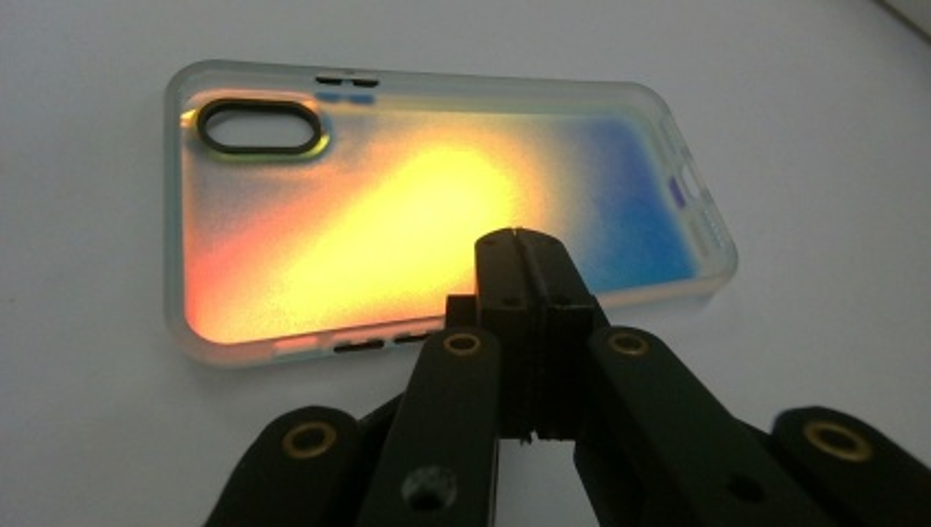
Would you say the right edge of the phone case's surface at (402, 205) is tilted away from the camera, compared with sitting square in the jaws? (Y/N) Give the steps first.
Normal (right, down, forward): x=0.26, y=-0.41, z=-0.87
Line between the fingertips: x=1.00, y=0.00, z=0.00
Result: Y
